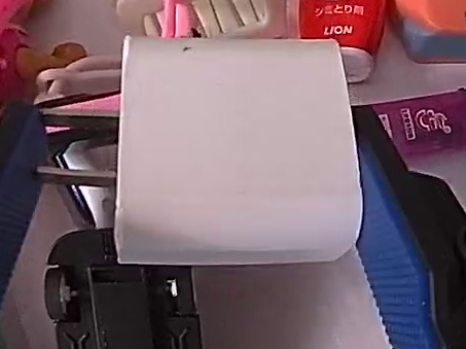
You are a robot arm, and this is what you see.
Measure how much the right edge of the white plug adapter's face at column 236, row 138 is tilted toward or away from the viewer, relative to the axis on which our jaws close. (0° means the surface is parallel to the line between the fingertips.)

2° away from the viewer

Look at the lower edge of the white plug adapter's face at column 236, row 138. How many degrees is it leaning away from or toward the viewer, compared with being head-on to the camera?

20° toward the viewer

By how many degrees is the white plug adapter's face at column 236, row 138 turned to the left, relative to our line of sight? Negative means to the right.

-7

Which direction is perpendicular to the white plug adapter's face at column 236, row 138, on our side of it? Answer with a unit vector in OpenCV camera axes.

[0.11, -0.29, -0.95]

